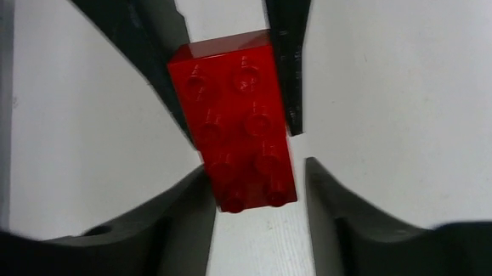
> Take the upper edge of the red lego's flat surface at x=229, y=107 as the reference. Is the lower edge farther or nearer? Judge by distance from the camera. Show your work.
Normal (right, down, forward): (-0.04, 0.50, -0.87)
Result: Farther
